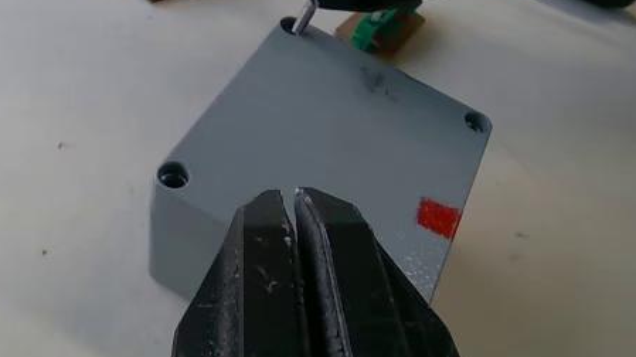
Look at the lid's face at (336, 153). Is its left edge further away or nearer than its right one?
nearer
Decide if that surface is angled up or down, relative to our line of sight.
up
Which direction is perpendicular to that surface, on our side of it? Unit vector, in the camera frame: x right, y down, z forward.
x=0.26, y=-0.54, z=-0.80
